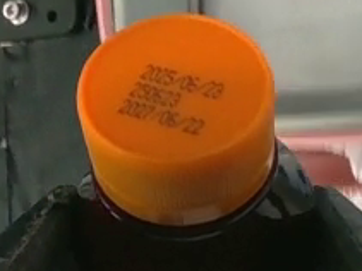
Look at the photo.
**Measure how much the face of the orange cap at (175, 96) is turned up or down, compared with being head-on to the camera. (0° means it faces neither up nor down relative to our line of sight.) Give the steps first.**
Normal (right, down, forward): [-0.07, -0.55, -0.83]
Result: Up by 36°

